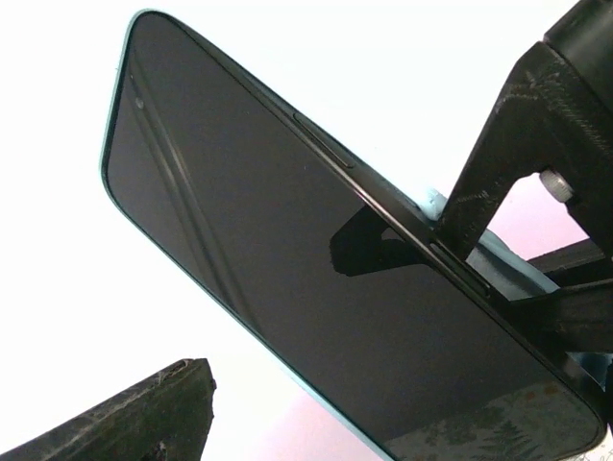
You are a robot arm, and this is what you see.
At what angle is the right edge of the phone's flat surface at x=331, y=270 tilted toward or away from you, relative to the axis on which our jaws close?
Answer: 22 degrees toward
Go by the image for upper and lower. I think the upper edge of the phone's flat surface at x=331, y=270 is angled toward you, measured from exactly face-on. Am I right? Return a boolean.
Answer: true
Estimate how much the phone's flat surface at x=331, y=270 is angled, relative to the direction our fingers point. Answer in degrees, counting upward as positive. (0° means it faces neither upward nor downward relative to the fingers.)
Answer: 0
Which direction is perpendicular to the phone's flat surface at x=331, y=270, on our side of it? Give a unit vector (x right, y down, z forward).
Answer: x=-0.56, y=0.40, z=-0.73
